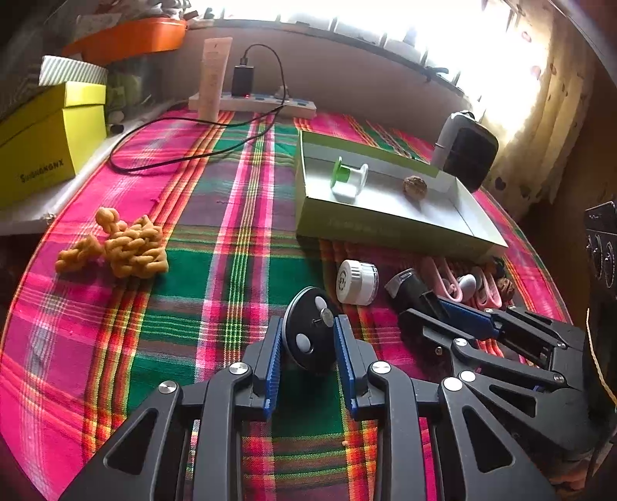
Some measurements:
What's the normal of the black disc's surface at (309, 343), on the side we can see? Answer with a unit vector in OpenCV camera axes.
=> x=0.57, y=-0.28, z=-0.77
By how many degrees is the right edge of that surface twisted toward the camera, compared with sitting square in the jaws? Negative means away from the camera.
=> -34
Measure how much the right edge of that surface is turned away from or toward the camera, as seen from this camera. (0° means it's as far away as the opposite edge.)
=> 35° away
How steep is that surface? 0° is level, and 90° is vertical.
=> 30°
